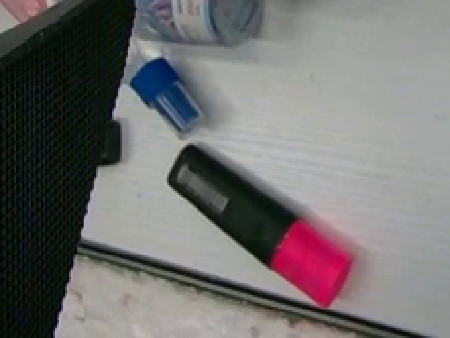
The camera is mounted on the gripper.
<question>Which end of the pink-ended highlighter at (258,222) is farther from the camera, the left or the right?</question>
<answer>the left end</answer>
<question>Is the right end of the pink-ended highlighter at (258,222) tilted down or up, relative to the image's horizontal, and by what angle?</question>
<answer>38° down</answer>
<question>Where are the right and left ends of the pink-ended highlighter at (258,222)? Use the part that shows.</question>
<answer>(342,287) and (176,159)</answer>
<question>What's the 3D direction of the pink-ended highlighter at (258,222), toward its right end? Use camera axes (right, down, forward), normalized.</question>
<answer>[0.74, 0.54, -0.40]</answer>
